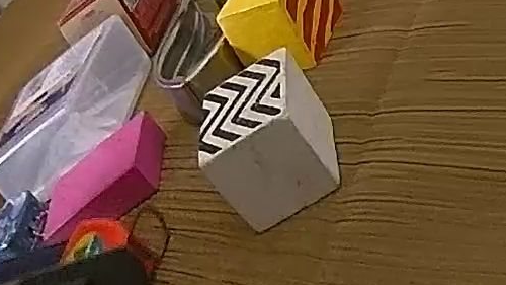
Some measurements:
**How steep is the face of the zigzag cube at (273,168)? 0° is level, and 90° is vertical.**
90°

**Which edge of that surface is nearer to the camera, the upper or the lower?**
The upper edge

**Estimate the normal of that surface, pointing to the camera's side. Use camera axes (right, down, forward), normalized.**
x=-0.01, y=0.66, z=-0.75

